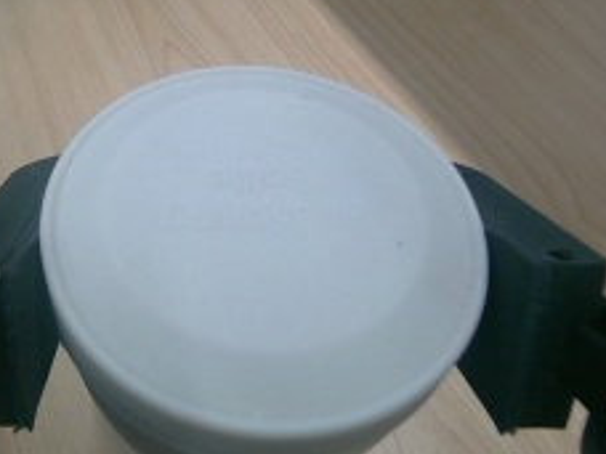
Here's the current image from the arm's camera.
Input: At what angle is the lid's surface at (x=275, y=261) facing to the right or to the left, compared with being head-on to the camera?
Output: right by 9°
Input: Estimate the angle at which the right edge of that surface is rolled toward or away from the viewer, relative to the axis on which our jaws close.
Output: away by 1°
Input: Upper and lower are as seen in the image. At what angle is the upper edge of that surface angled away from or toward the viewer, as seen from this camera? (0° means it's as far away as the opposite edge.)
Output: away by 31°
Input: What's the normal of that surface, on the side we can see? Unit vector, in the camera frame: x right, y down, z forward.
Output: (0.17, -0.56, -0.81)
